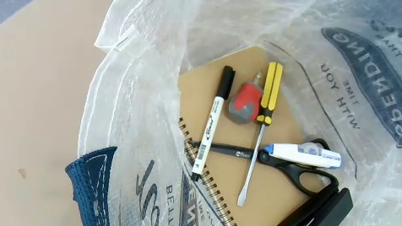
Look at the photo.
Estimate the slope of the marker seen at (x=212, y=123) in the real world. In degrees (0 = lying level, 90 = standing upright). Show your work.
Ends: upper (x=230, y=66); lower (x=193, y=180)
Axis, lower to upper (right, down, forward): [0.30, -0.89, 0.35]
Up: [0.22, -0.18, -0.96]
Result: 6 deg.
